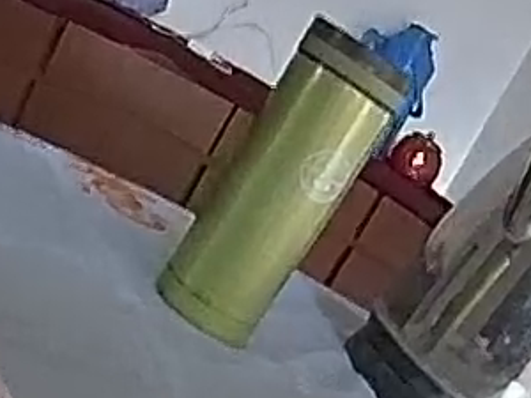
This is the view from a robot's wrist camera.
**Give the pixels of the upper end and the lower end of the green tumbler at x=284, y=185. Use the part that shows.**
x=365, y=45 and x=198, y=326

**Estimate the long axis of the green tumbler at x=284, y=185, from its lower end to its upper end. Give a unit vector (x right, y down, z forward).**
[0.53, -0.84, -0.13]

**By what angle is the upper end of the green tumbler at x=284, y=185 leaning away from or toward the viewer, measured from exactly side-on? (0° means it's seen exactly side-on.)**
toward by 6°

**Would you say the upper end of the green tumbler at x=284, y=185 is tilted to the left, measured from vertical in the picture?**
no

